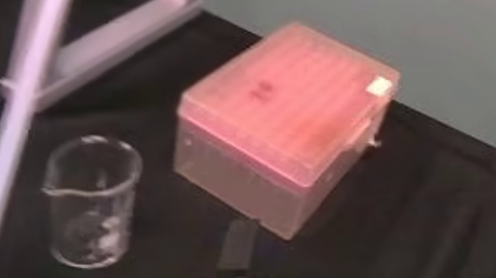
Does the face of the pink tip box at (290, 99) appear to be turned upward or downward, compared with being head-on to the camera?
Upward
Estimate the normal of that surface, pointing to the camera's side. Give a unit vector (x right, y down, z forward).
x=0.17, y=-0.72, z=-0.67
